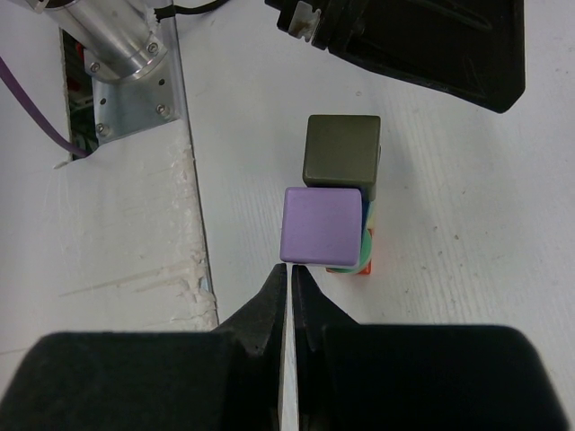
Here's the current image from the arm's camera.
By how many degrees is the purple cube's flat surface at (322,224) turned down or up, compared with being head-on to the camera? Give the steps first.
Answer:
Normal (right, down, forward): x=-0.19, y=-0.21, z=-0.96
Result: Up by 11°
